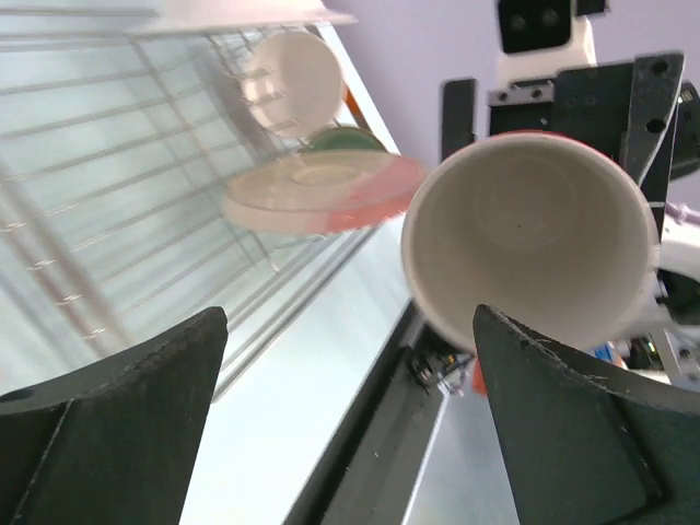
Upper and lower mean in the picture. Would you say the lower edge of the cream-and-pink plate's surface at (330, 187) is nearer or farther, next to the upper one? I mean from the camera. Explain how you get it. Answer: Normal (right, down, forward): [-0.07, -0.87, -0.49]
Result: Nearer.
